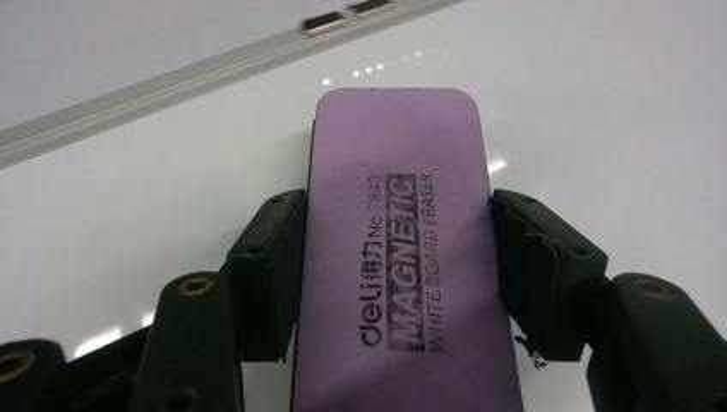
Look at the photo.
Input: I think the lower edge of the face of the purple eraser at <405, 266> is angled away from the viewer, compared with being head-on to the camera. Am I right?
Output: no
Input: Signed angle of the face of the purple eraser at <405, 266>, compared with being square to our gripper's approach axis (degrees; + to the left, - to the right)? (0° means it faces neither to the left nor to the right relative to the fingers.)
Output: -2
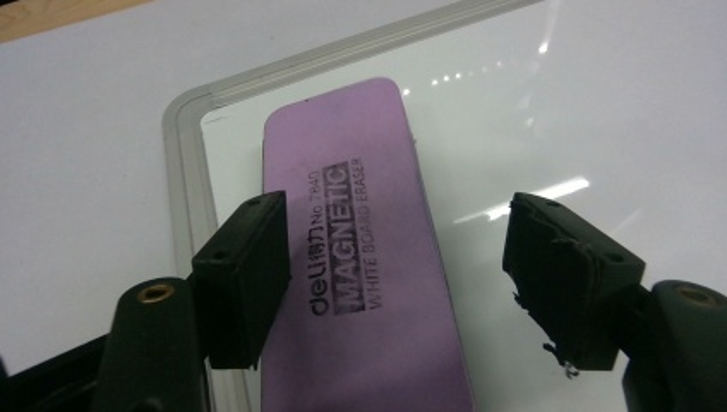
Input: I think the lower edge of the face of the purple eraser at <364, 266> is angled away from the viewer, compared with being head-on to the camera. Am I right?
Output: no
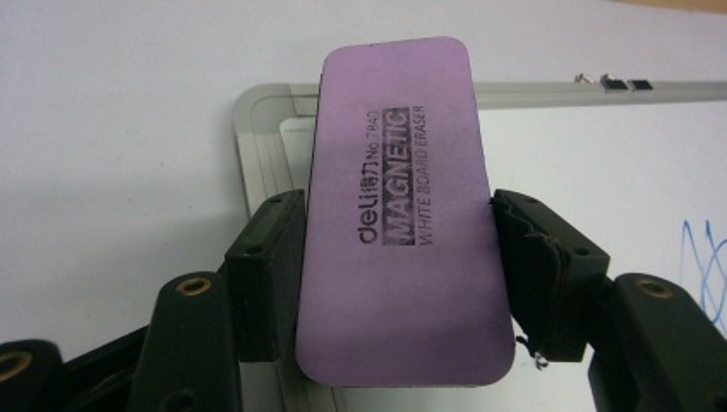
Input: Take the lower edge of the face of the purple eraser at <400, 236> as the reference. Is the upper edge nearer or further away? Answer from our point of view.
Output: further away
